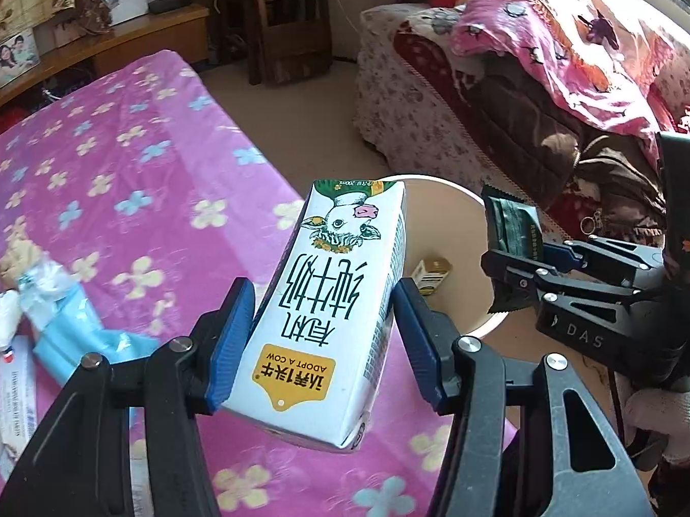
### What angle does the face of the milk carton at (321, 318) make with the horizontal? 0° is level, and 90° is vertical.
9°

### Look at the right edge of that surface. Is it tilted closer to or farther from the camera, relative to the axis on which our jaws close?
closer

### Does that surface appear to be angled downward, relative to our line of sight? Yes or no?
no

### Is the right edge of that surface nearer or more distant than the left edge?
nearer

